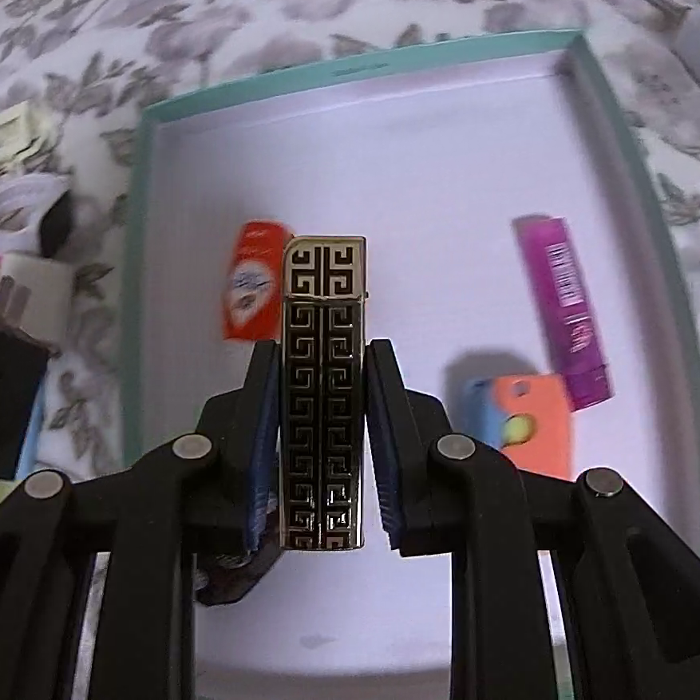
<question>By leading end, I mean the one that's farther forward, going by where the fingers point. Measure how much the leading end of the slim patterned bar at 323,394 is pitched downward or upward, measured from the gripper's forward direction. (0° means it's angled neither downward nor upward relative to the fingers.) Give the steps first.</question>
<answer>Ends: upper 324,236; lower 322,550
Axis, lower to upper (right, down, forward): [0.00, -1.00, -0.04]
Fingers: [-0.06, -0.49, 0.87]
Result: 63 deg up.</answer>
